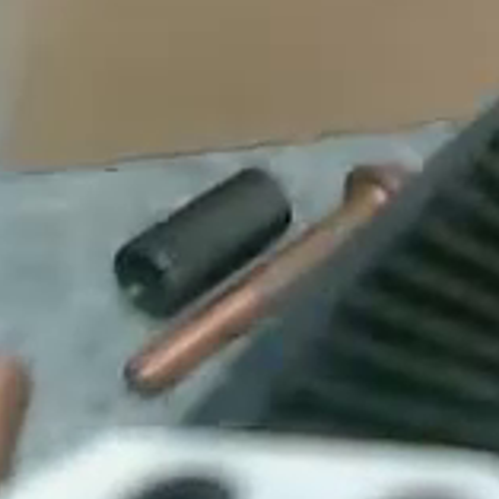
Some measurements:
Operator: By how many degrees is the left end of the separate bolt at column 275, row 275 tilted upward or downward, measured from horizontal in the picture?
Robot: Downward by 40 degrees
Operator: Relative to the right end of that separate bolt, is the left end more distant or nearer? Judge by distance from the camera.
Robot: Nearer
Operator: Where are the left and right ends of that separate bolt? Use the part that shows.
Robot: column 134, row 392 and column 404, row 168
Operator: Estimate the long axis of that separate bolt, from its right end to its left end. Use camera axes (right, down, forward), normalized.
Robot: [-0.68, 0.54, -0.49]
